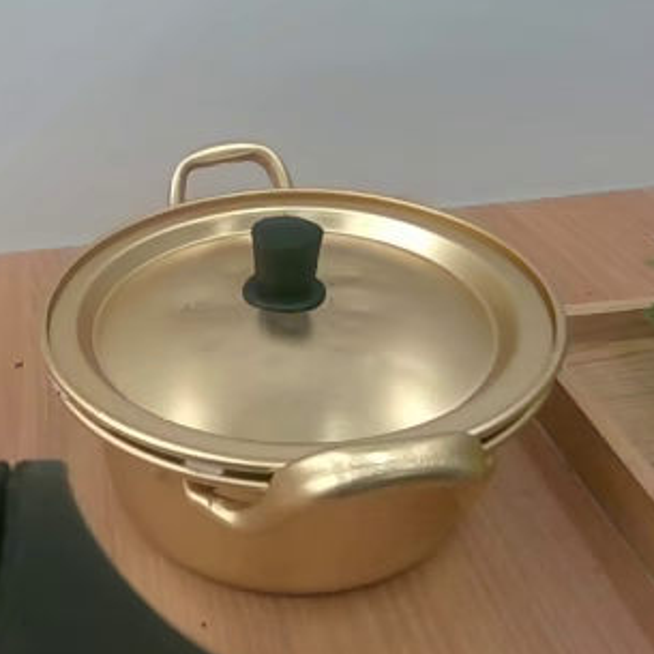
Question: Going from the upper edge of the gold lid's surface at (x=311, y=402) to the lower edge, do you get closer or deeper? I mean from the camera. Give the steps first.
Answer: Normal (right, down, forward): x=0.02, y=-0.83, z=-0.55
Result: closer

